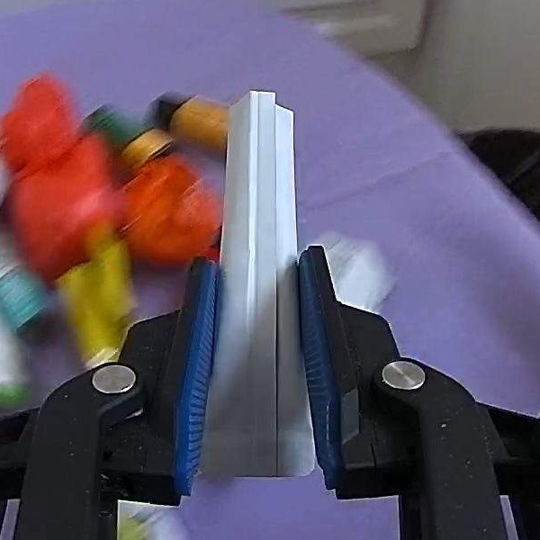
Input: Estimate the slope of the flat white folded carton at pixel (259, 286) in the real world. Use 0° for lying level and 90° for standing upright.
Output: 17°
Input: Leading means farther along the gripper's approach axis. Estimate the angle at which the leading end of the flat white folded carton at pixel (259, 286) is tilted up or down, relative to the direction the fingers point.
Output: Up by 38°
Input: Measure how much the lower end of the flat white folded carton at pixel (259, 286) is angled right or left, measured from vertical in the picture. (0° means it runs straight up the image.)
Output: 0°
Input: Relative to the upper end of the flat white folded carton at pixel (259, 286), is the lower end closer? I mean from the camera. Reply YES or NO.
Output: YES
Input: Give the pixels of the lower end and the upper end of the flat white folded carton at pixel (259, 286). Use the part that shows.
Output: (259, 480) and (259, 91)
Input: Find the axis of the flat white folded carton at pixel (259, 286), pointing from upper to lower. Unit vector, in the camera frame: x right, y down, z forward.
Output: (0.01, 0.92, -0.39)
